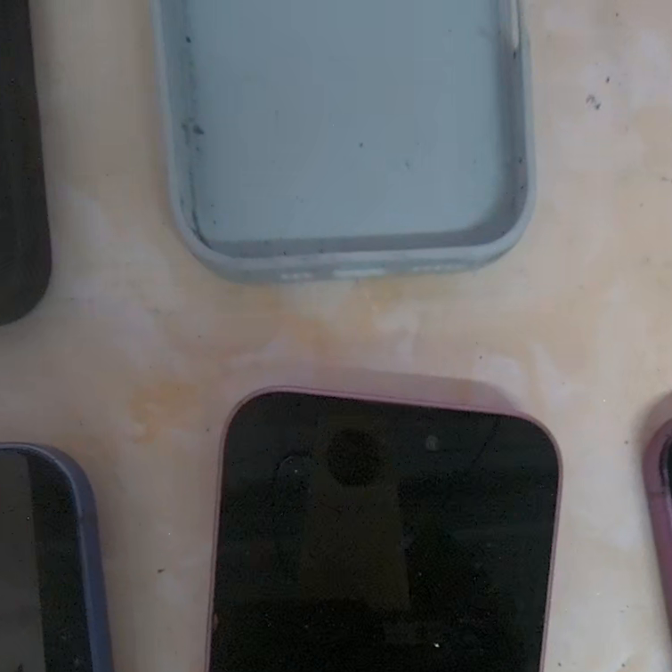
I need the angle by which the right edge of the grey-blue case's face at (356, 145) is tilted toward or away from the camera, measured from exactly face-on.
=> away from the camera by 2 deg
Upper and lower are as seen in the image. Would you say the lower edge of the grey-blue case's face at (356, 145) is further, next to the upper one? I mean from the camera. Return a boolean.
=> false
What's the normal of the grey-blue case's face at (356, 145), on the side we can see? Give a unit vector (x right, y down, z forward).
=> x=0.00, y=-0.20, z=-0.98
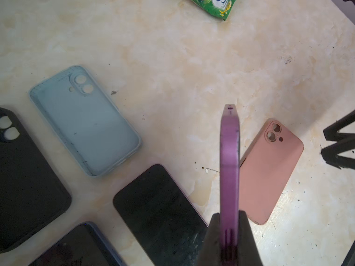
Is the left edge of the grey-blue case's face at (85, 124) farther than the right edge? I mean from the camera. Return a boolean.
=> true
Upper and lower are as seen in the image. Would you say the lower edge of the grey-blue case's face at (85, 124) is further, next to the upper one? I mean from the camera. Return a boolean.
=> false
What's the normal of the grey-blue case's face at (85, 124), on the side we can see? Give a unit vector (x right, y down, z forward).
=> x=-0.08, y=-0.29, z=-0.95
